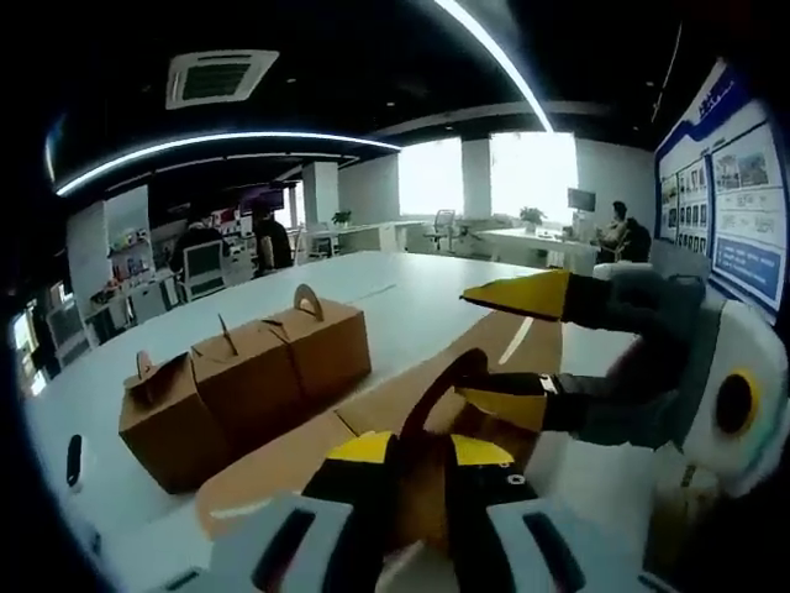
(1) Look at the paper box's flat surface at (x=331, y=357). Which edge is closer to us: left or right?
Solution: left
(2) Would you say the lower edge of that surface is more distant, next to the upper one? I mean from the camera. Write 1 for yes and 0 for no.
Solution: 1
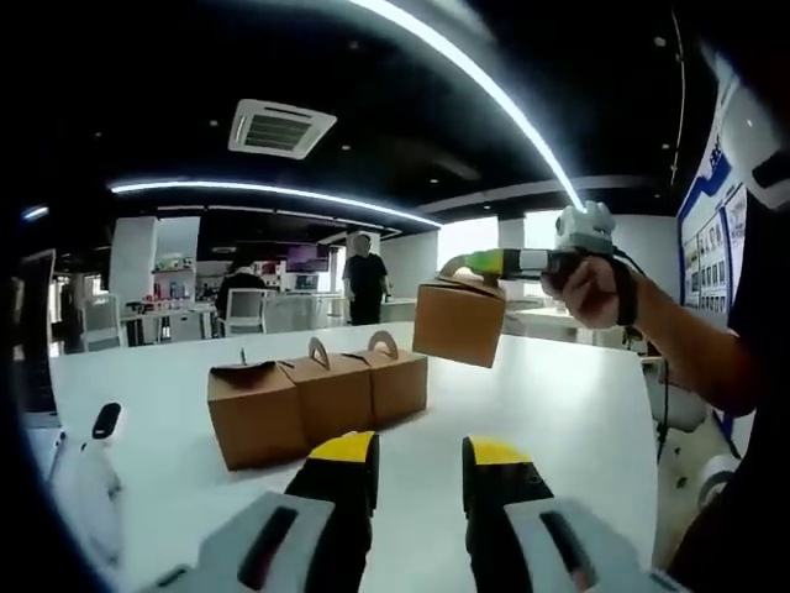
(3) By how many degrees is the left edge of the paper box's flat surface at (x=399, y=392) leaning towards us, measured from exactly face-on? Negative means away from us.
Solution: 41
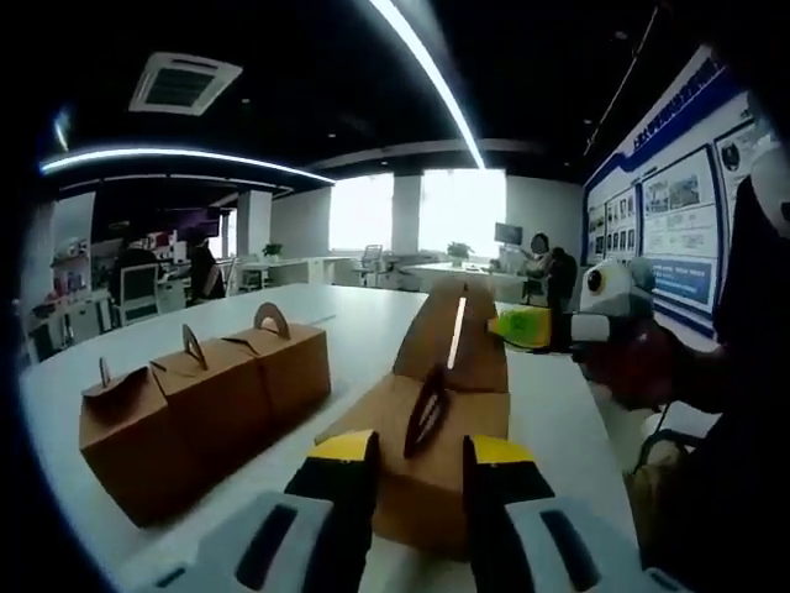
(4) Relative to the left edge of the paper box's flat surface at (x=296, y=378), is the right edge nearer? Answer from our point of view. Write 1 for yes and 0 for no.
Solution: 0
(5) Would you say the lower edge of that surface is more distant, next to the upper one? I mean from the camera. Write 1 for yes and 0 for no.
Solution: 1
